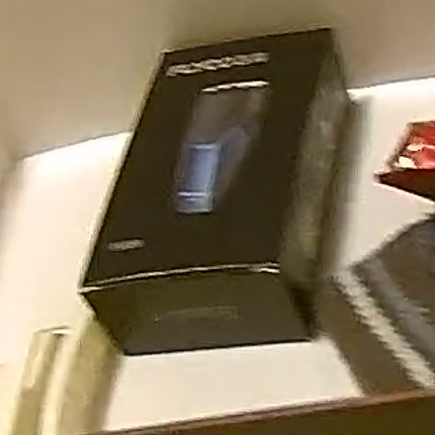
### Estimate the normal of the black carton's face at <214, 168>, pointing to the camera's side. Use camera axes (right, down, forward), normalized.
(-0.32, -0.66, -0.68)

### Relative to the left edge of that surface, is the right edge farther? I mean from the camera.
No.

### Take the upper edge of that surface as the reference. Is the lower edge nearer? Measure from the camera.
Yes.

